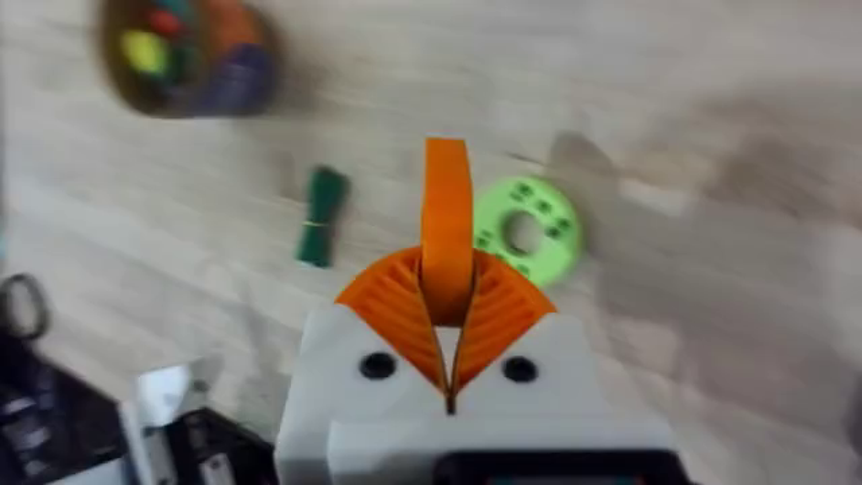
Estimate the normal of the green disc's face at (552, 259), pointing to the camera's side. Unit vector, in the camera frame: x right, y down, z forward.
[-0.43, 0.13, -0.89]

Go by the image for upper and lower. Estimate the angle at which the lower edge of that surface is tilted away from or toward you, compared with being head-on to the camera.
9 deg away

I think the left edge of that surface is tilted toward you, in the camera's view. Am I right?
nope

